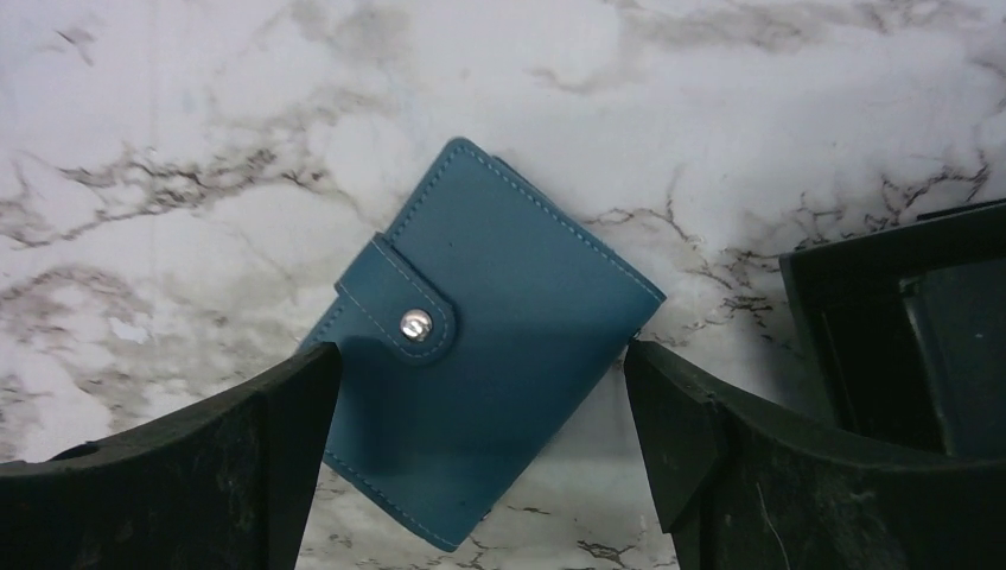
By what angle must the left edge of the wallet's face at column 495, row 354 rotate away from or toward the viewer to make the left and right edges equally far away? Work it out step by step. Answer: Normal (right, down, forward): x=-0.06, y=0.03, z=-1.00
Result: turn it 5 deg toward the viewer
